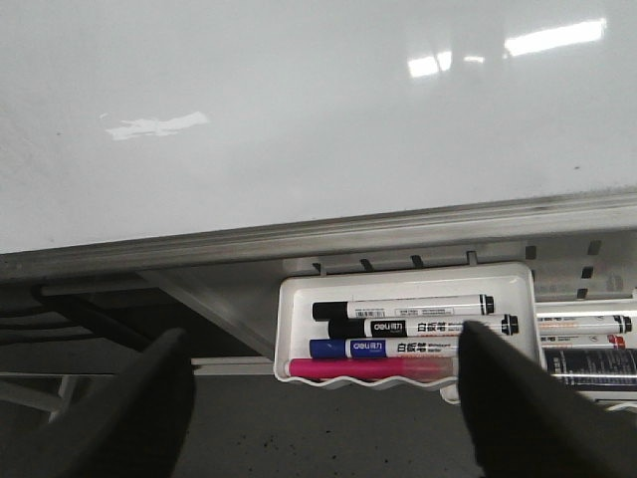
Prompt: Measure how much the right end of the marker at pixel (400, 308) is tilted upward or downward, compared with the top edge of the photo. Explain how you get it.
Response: Ends: right (494, 304); left (312, 311)
Result: upward by 2°

